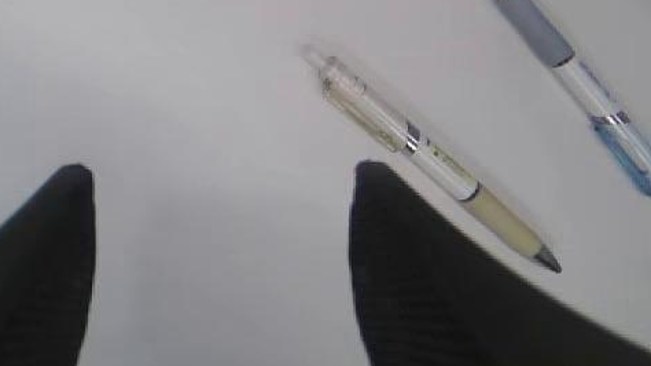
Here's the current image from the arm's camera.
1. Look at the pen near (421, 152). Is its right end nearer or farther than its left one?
Farther
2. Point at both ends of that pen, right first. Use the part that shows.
(560, 270) and (302, 52)
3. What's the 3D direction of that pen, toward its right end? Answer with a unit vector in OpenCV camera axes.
x=0.73, y=0.60, z=0.33
